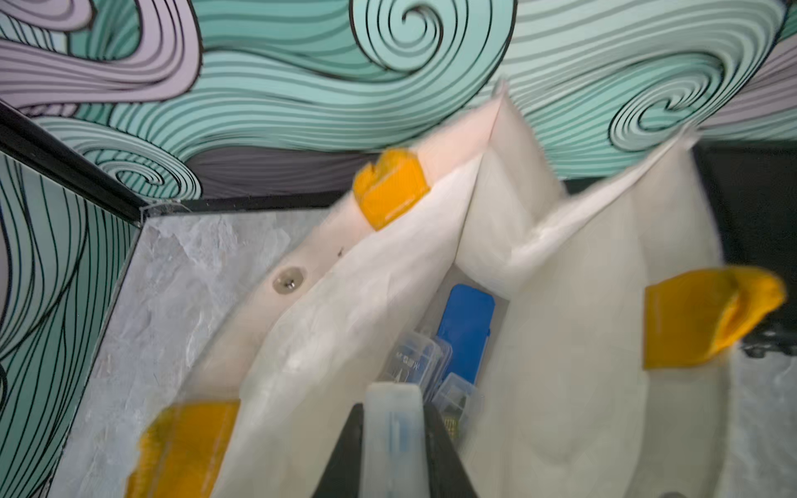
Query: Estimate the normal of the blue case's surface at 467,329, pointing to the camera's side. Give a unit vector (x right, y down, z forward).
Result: x=-0.10, y=-0.39, z=-0.92
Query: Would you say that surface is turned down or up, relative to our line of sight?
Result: up
